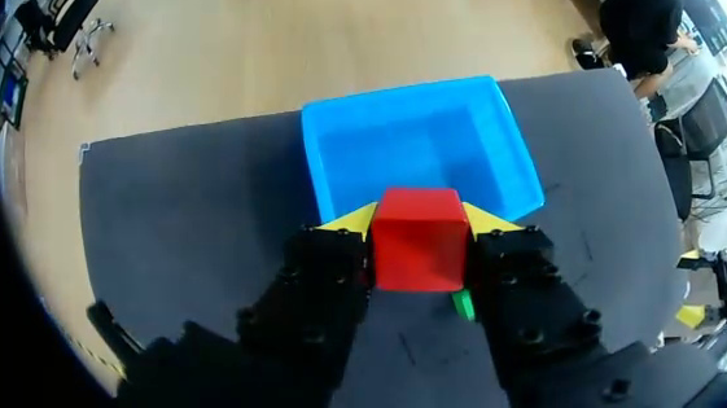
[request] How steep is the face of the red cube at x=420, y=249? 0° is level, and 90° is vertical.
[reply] 27°
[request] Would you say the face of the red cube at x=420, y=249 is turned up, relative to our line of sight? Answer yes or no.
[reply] No
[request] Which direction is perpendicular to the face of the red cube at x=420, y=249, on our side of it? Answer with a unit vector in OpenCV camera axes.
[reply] (-0.22, 0.25, -0.94)
